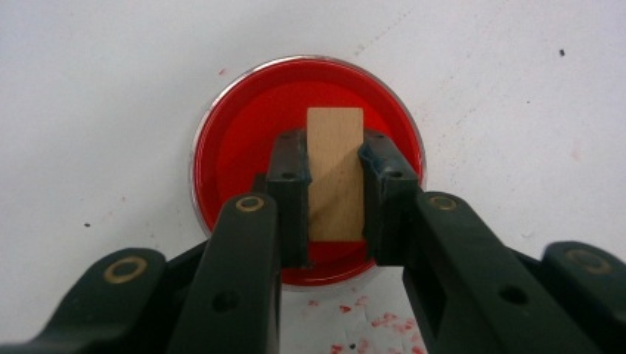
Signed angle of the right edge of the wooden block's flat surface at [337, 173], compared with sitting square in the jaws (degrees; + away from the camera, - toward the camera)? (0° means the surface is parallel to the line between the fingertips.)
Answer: -1
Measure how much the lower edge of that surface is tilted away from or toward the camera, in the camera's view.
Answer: Away by 5°
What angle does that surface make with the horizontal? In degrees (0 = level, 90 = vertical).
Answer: 10°
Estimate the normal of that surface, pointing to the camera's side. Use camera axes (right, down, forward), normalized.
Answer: [-0.01, 0.11, -0.99]
